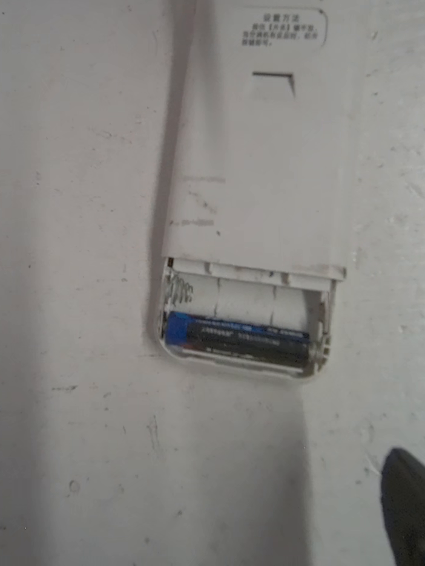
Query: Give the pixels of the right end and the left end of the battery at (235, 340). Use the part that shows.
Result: (309, 353) and (165, 328)
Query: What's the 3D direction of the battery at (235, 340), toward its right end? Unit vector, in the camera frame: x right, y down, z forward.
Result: (0.99, 0.13, -0.01)
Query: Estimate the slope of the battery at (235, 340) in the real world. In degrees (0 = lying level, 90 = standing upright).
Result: 3°
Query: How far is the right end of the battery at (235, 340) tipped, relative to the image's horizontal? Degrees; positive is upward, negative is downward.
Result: -10
